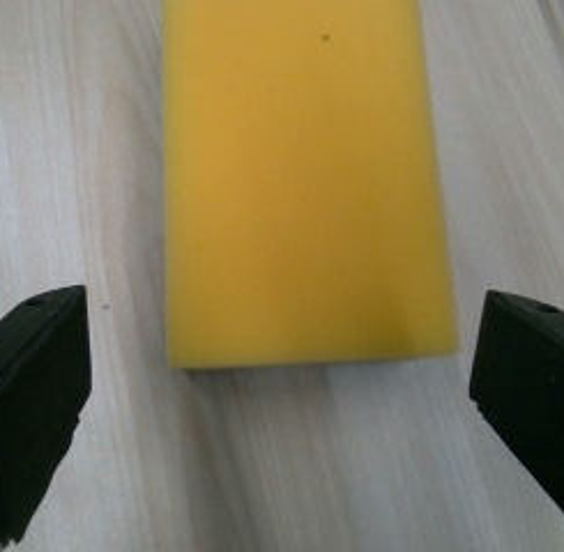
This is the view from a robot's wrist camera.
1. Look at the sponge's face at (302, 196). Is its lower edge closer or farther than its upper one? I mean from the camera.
Closer
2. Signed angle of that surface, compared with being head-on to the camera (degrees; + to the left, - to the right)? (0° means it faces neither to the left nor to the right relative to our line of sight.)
-10
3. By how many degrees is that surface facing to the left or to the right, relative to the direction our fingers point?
2° to the right
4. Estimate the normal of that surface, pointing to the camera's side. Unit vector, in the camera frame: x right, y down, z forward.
(0.13, -0.17, -0.98)
